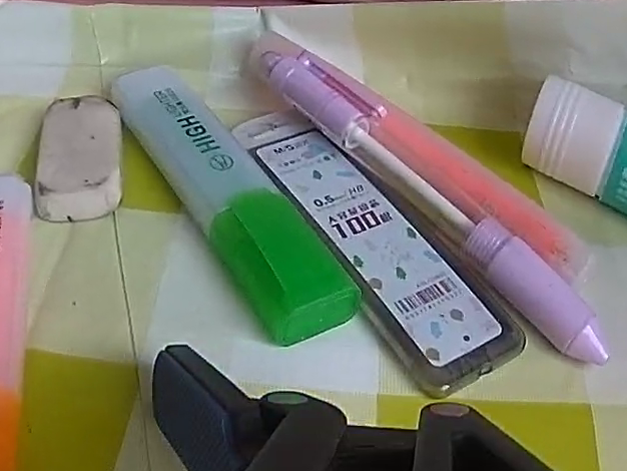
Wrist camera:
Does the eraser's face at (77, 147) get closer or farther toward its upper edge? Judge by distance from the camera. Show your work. Normal (right, down, forward): (0.04, -0.72, -0.70)
Result: farther
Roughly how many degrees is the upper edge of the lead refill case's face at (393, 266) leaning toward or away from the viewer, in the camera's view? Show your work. Normal (right, down, forward): (0.10, -0.72, -0.68)
Result: away by 45 degrees
